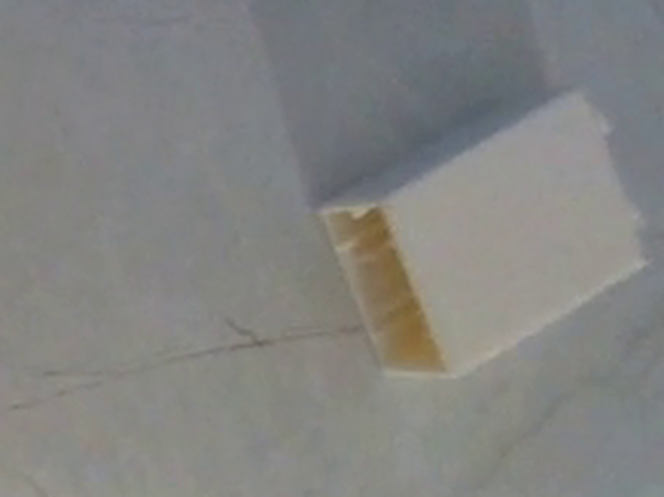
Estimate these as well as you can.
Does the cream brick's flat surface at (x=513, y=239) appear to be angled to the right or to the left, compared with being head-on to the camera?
To the right.
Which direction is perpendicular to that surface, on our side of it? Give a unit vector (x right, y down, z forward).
[0.61, -0.04, -0.79]
